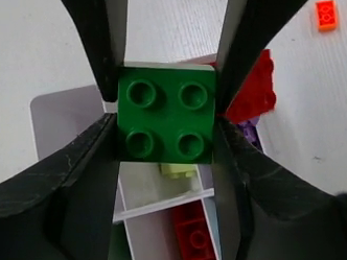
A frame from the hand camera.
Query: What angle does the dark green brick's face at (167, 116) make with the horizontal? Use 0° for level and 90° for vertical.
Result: 23 degrees
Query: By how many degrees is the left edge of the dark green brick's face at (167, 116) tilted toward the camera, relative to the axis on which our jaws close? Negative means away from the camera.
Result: 1
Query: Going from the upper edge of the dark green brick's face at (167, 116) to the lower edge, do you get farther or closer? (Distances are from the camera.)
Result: farther
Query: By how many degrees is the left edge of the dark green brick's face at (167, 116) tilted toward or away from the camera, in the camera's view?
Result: 0 degrees
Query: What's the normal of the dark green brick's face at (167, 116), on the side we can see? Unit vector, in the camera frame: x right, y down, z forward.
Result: (0.01, 0.18, -0.98)
